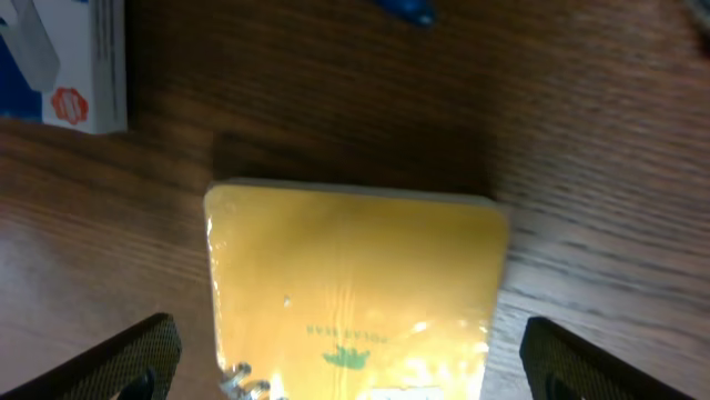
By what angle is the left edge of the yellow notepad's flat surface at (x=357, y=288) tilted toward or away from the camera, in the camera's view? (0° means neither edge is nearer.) Away from the camera by 5°
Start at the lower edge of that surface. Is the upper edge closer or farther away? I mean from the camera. Closer
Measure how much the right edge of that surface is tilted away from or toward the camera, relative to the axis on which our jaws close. Toward the camera by 5°
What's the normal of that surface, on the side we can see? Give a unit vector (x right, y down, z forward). x=-0.09, y=0.29, z=-0.95
